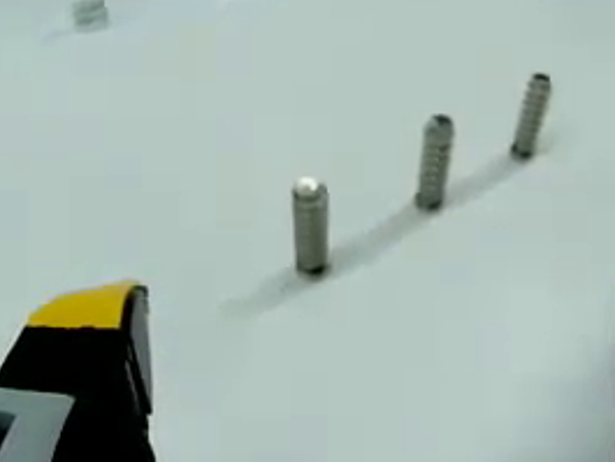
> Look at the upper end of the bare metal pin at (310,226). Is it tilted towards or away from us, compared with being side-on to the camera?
Towards
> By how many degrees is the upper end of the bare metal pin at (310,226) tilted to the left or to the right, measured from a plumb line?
1° right
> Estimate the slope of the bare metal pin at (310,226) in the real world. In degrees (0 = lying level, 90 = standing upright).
88°
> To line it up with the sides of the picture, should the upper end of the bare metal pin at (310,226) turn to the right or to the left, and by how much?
Turn it 1° right
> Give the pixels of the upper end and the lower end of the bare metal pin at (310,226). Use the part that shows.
(310,177) and (312,275)
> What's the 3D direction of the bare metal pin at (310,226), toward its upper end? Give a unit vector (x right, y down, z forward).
(-0.01, -0.66, -0.75)
